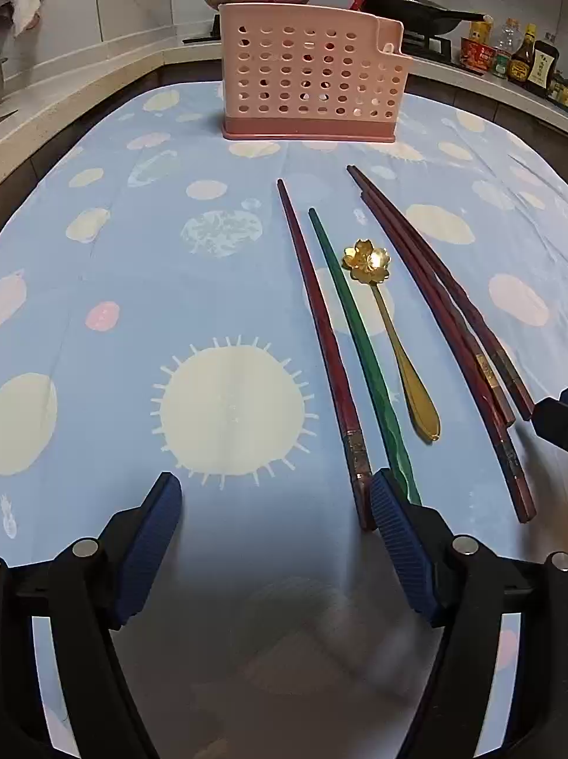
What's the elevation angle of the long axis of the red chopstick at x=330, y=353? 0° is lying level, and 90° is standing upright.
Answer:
0 deg
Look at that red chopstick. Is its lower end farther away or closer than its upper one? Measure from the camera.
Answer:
closer
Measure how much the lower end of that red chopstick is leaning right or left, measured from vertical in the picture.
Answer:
right by 15 deg
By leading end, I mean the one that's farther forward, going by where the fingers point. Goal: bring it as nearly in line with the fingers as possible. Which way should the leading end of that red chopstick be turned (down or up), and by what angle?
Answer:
turn it down by 45 deg
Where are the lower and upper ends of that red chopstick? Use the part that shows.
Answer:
x=372, y=530 and x=278, y=179
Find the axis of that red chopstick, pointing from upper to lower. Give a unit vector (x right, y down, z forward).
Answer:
x=0.15, y=0.86, z=-0.49
